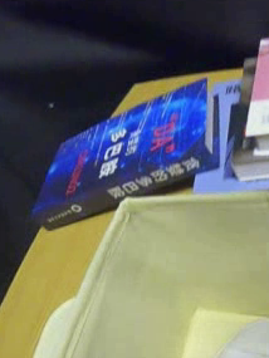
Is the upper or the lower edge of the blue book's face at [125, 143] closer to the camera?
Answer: The lower edge
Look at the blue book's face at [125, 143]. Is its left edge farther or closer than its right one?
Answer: Farther
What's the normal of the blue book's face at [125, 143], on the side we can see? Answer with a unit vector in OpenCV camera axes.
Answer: [-0.59, -0.61, -0.53]
